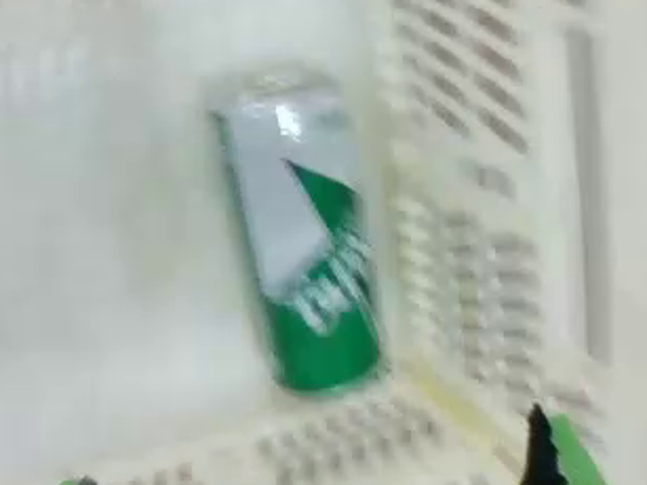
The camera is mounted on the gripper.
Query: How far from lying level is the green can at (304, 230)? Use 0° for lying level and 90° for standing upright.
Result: 1 degree
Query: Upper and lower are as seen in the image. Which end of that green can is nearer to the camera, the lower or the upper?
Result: Upper
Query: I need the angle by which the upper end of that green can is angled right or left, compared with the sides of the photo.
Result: Left by 10 degrees
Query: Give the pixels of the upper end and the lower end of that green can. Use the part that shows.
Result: (275, 70) and (332, 389)
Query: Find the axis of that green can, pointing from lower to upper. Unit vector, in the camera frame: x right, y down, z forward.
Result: x=-0.16, y=-0.94, z=-0.31
